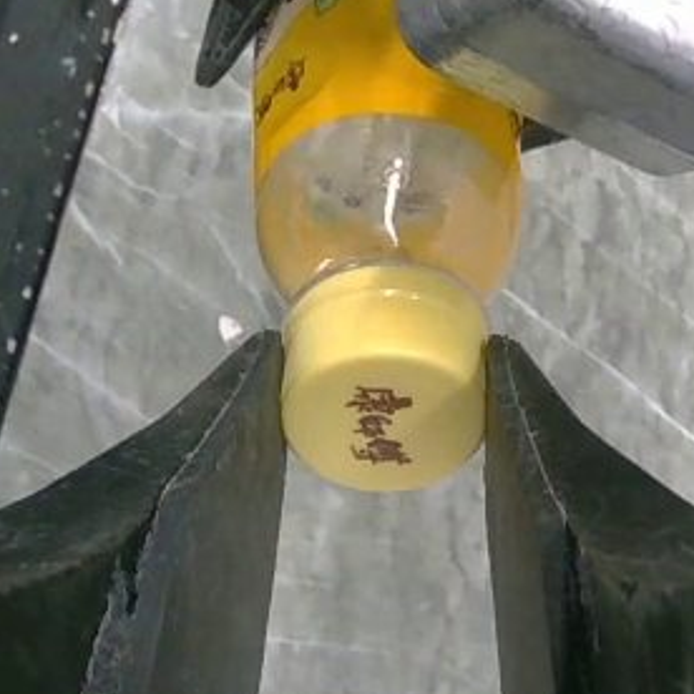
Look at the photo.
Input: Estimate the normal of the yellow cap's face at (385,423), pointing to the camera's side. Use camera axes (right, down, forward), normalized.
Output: (-0.03, 0.68, -0.73)
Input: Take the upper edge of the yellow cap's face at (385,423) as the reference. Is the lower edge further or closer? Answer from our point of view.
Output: further
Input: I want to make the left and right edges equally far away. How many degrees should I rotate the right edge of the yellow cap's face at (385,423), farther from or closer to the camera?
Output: 0°
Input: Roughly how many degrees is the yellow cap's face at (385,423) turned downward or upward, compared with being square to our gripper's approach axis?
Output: 13° upward
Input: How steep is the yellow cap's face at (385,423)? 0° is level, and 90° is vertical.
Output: 42°
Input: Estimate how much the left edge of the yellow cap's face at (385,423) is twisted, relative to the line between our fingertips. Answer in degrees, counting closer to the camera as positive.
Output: 2
